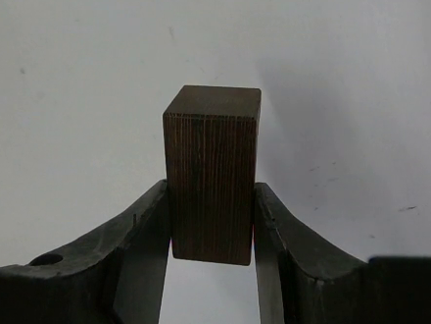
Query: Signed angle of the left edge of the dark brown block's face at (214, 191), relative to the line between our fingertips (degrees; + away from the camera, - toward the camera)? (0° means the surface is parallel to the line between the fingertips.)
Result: 7
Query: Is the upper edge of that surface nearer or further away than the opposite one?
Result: Nearer
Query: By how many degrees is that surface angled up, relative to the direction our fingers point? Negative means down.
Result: 23
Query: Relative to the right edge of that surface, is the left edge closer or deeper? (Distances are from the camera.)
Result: Deeper
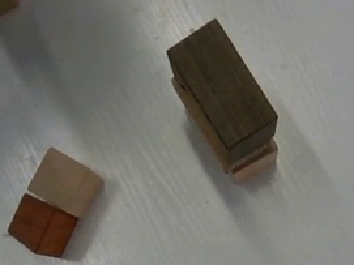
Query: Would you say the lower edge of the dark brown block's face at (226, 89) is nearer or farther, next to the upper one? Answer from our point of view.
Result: Nearer
